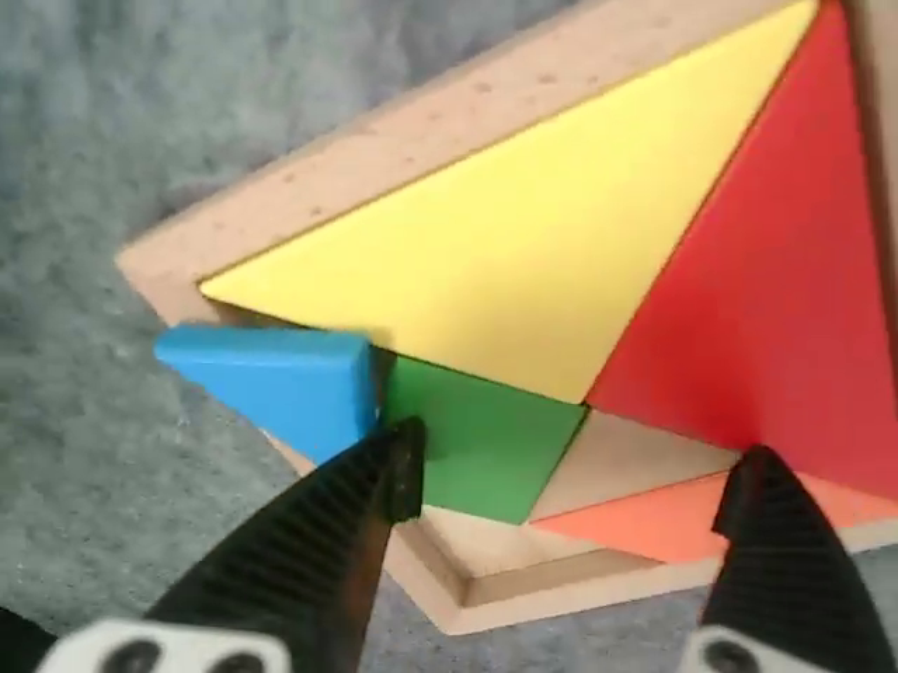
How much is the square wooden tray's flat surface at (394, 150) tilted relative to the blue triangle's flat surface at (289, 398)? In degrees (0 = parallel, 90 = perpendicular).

12 degrees

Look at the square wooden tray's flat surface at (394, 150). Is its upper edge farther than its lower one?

no

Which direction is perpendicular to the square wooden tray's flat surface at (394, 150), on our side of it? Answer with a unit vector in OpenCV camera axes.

x=-0.06, y=0.62, z=-0.79

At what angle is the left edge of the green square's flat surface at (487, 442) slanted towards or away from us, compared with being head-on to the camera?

3 degrees away

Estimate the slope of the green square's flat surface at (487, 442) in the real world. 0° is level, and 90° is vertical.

3 degrees

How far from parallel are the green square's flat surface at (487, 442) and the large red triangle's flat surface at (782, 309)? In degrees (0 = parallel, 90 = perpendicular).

2 degrees

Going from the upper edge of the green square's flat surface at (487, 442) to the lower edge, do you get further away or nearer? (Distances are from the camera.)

further away

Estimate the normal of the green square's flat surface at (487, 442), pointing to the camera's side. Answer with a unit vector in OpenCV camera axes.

x=-0.08, y=0.62, z=-0.78

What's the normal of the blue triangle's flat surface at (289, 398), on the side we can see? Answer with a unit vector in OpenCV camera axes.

x=-0.09, y=0.76, z=-0.64

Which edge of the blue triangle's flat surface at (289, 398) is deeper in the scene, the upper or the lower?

lower

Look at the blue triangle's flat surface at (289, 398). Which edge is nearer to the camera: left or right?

right

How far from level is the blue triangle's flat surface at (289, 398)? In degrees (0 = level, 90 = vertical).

13 degrees

